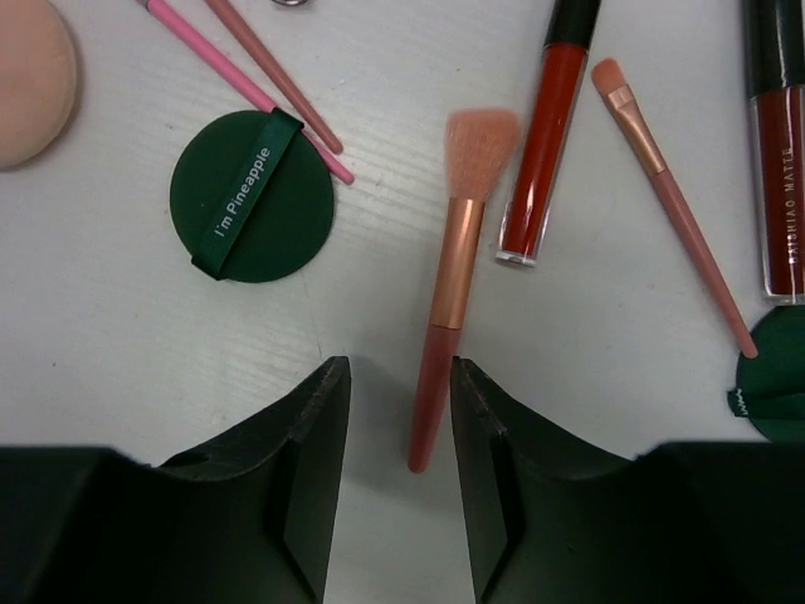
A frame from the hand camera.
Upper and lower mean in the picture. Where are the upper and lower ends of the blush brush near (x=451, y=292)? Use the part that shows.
(x=486, y=107) and (x=416, y=472)
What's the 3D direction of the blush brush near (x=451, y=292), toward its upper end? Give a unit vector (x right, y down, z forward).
[0.18, -0.98, -0.13]
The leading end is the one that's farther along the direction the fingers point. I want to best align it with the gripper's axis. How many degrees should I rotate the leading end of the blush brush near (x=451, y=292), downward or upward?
Turn it 48° down.
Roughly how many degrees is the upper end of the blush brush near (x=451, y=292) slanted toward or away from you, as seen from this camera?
6° toward.
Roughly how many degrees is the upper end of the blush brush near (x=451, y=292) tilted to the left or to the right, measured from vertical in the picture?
11° right.
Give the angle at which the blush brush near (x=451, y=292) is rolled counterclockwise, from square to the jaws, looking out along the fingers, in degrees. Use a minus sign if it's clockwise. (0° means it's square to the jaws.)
-14
